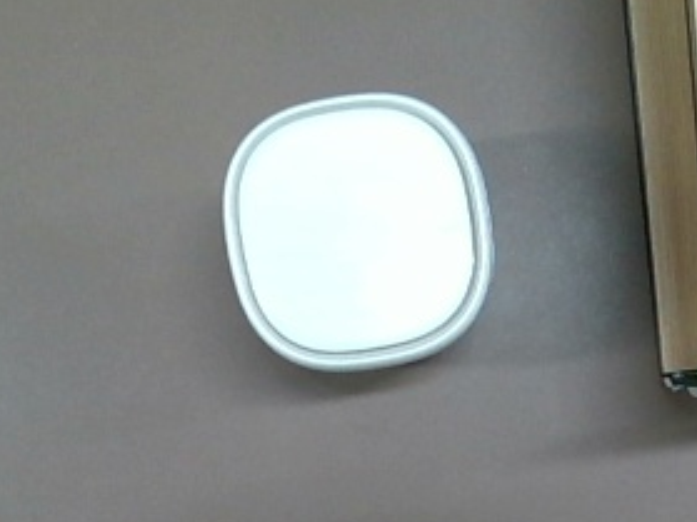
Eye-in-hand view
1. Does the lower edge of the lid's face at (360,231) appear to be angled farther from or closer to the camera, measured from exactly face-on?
Closer.
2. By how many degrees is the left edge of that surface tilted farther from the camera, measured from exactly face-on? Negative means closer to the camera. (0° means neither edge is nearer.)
4
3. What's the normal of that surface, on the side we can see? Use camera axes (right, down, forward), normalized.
x=-0.09, y=-0.13, z=-0.99
